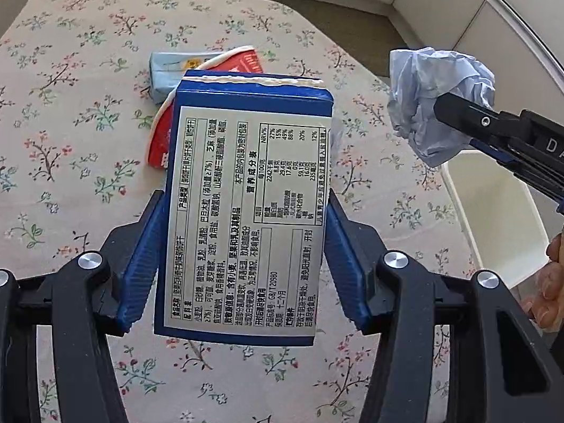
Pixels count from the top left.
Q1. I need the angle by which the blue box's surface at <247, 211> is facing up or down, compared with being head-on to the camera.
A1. Down by 1 deg

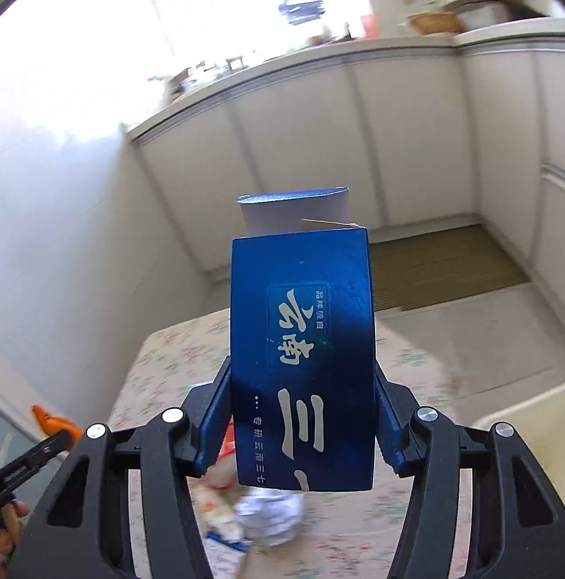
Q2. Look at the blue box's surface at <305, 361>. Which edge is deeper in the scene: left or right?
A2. The left edge

